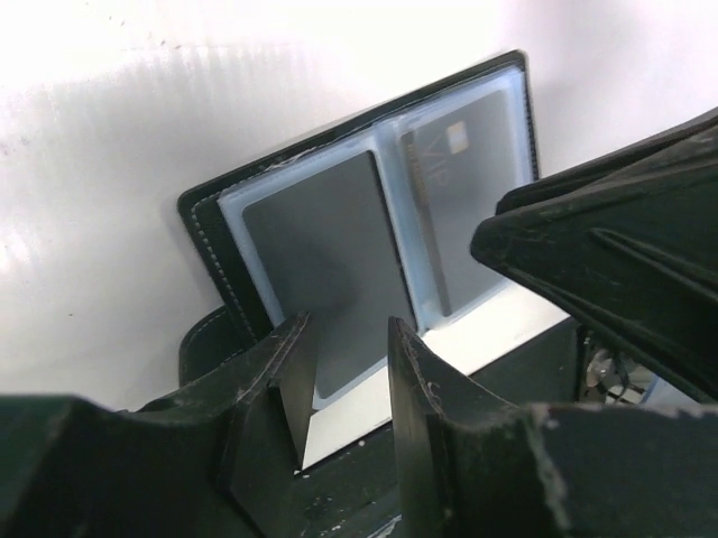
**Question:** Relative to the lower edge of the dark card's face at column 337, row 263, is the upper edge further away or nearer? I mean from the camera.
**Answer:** nearer

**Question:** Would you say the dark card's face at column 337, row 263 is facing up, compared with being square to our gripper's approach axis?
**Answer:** yep

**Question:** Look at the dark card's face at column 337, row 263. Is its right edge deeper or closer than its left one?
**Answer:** deeper

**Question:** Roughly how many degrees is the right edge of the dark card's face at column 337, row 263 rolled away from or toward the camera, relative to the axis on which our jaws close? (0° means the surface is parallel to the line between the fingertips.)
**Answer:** away by 31°

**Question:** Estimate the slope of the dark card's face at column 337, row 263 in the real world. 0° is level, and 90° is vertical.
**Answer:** 3°

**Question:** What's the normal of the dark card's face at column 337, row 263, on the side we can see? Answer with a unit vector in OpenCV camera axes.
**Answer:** (0.49, 0.29, -0.82)

